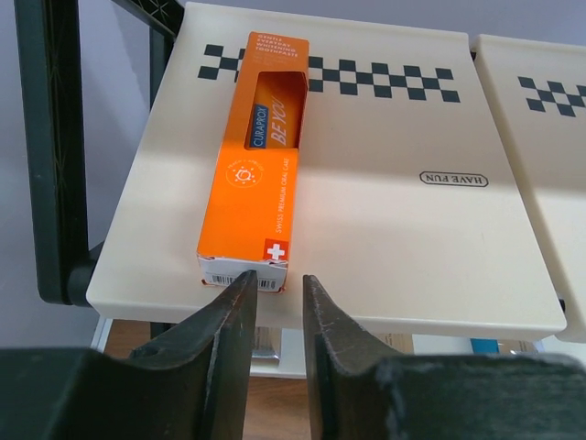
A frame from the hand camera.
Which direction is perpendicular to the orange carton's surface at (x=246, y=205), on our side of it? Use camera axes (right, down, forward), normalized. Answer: (0.10, -0.51, -0.86)
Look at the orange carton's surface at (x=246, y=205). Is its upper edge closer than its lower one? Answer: No
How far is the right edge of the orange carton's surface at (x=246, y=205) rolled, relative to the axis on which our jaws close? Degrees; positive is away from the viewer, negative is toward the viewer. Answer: 6
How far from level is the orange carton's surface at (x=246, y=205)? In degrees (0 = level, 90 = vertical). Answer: 1 degree
